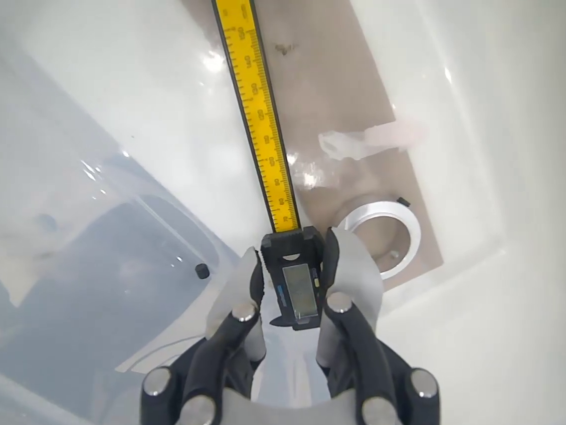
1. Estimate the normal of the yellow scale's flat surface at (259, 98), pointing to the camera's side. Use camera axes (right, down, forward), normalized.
[0.01, 0.32, -0.95]
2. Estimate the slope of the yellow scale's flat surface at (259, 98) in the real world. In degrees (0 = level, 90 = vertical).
1 deg.
